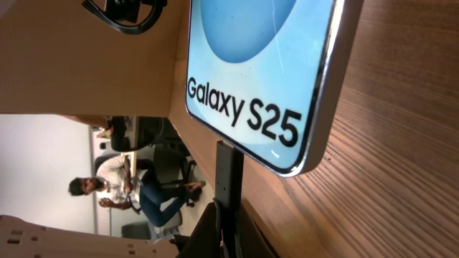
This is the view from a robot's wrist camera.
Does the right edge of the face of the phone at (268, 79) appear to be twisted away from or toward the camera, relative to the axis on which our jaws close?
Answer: Toward the camera
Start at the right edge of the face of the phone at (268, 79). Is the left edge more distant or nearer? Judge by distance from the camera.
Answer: More distant
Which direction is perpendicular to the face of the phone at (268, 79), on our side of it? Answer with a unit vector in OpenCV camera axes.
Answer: (-0.81, 0.07, -0.59)
